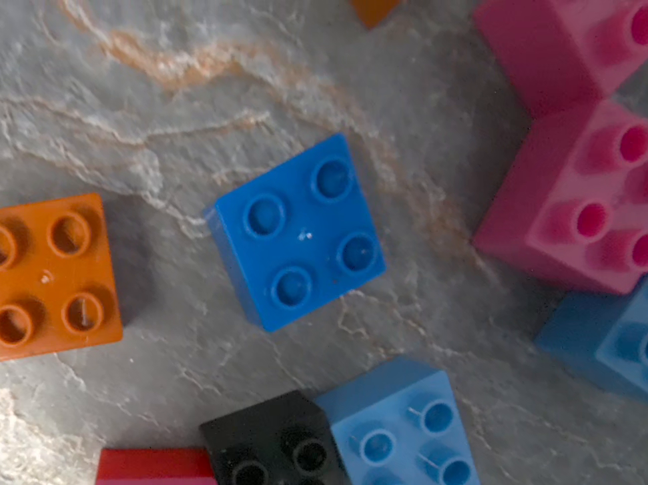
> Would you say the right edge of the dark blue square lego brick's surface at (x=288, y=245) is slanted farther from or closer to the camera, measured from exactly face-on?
Farther from the camera.
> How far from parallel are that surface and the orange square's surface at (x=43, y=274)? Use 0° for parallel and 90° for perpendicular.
2°.
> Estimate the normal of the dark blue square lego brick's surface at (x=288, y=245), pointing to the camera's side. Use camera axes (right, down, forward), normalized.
[0.39, 0.01, -0.92]
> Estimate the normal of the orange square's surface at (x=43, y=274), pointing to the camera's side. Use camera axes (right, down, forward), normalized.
[0.41, -0.02, -0.91]
